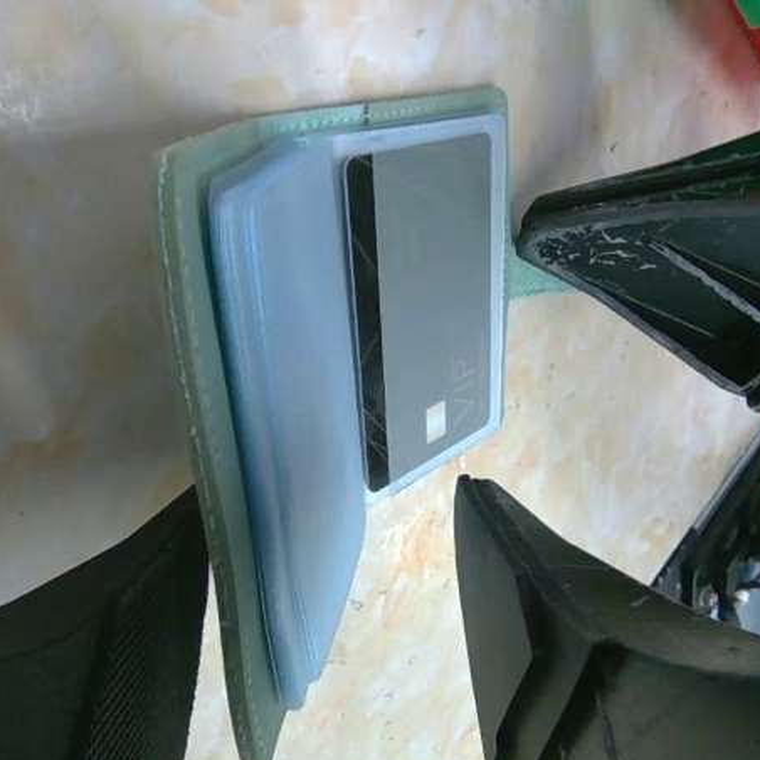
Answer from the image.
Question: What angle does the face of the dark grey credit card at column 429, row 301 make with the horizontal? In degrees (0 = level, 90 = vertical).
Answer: 1 deg.

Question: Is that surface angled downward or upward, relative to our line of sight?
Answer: Down.

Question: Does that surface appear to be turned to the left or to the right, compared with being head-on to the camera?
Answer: Right.

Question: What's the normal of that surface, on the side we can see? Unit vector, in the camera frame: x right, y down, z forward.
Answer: (0.75, 0.22, -0.62)

